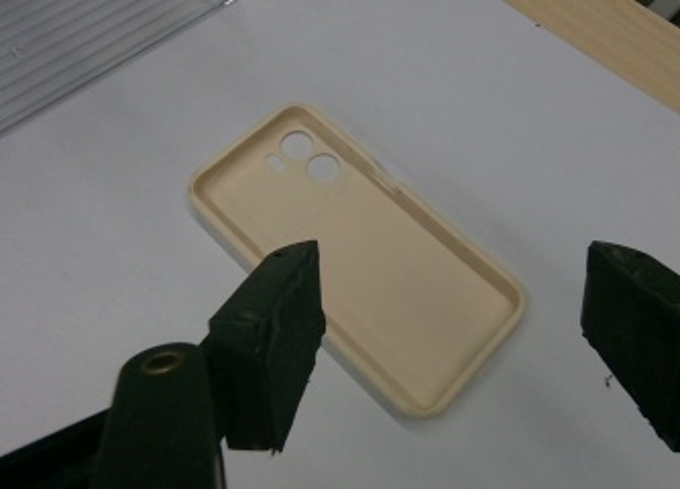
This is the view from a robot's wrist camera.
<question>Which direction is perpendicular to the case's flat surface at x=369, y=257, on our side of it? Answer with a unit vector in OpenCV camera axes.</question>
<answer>(-0.10, -0.37, -0.92)</answer>
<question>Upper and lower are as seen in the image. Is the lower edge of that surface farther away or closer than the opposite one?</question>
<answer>Closer</answer>
